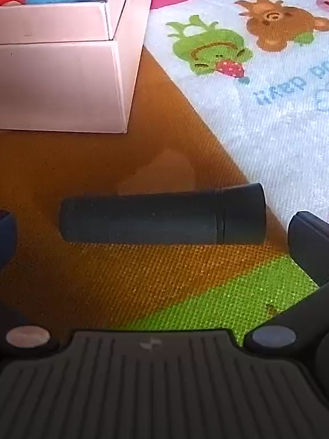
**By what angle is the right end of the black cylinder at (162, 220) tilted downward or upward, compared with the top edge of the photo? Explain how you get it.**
Ends: right (265, 212); left (59, 222)
Result: up by 3 degrees

